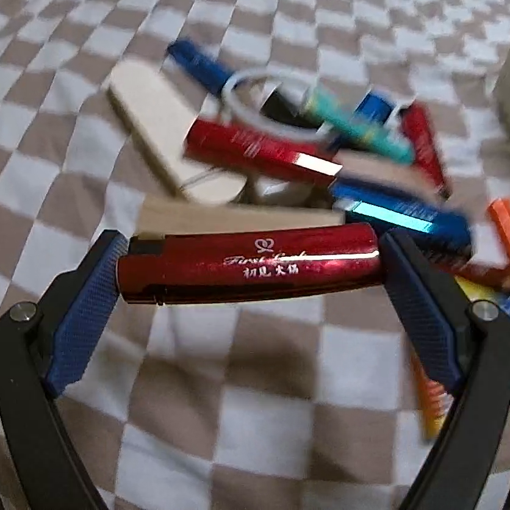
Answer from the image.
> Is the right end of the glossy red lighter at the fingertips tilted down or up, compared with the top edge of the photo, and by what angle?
6° up
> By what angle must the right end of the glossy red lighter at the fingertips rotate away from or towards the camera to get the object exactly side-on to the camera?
turn it 2° towards the camera
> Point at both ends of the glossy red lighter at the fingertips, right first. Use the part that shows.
378,248 and 116,277
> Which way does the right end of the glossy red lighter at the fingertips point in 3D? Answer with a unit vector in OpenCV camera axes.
[0.99, -0.11, 0.06]
